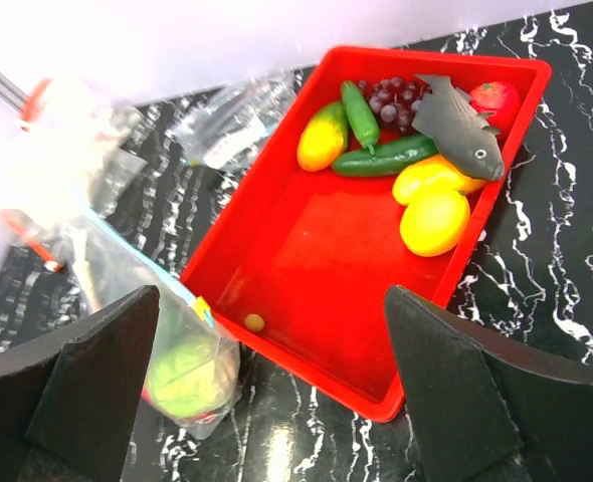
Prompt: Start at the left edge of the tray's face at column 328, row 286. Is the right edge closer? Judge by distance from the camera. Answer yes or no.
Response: yes

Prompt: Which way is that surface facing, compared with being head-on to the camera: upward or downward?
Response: up

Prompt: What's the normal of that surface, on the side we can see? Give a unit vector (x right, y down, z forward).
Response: x=-0.31, y=-0.45, z=-0.84

